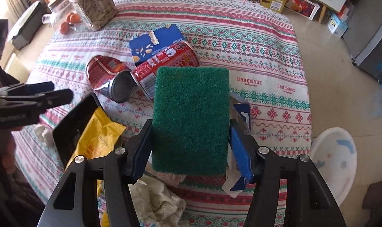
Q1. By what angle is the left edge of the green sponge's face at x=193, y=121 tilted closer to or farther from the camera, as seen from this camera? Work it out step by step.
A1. Normal (right, down, forward): (-0.08, -0.03, -1.00)
Result: farther by 4 deg

